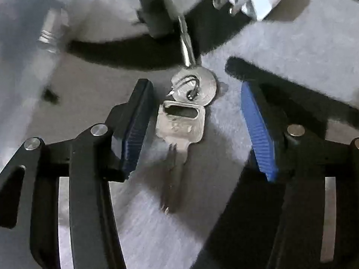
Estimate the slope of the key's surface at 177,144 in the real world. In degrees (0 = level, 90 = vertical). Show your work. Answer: Normal (right, down, forward): (-0.08, -0.15, -0.99)
Up: (-0.05, -0.13, -0.99)
Result: 2°.
